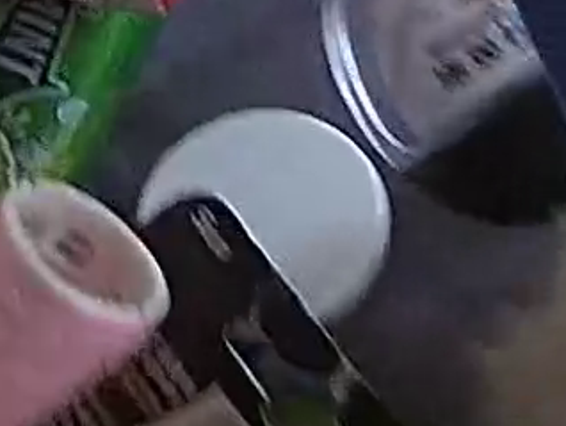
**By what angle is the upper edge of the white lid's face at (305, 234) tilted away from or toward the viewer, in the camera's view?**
4° toward the viewer

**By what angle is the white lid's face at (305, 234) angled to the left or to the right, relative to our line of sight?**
5° to the left

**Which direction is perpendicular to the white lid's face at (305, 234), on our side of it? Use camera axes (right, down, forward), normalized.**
x=-0.10, y=0.05, z=-0.99

